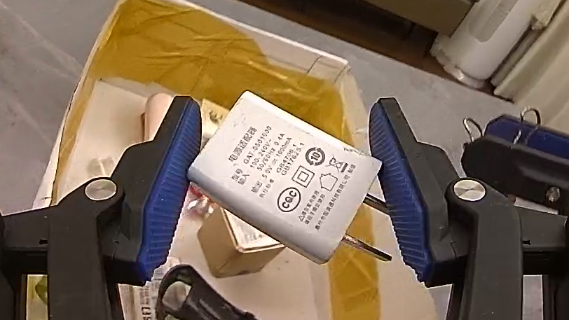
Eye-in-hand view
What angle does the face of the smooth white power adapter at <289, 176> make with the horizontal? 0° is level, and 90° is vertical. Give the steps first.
Normal (right, down, forward): [0.06, -0.28, -0.96]
Up: [0.45, -0.59, -0.67]
Result: 33°
